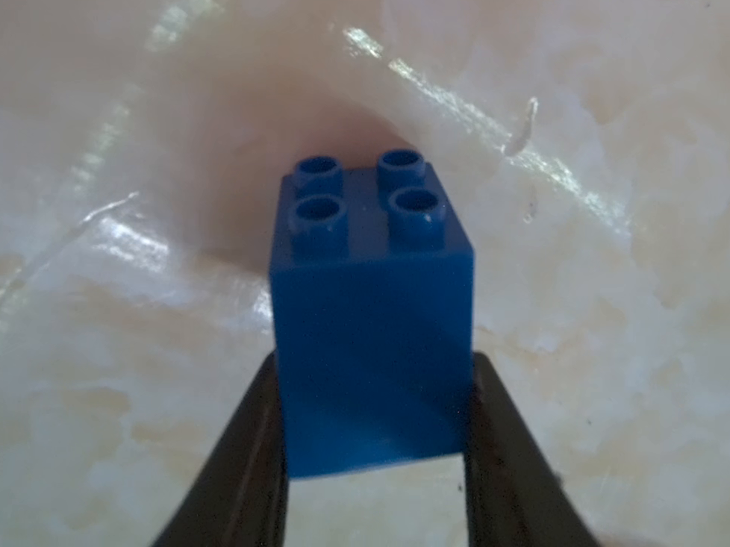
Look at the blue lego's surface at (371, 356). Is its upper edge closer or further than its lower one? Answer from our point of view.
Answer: Closer
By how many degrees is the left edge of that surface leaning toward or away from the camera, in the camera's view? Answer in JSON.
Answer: {"direction": "toward", "degrees": 6}
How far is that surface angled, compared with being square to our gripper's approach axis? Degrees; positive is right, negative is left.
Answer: 5
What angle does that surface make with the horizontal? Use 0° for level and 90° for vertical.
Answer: 6 degrees
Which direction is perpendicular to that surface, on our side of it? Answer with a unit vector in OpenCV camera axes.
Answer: (0.07, 0.51, -0.86)
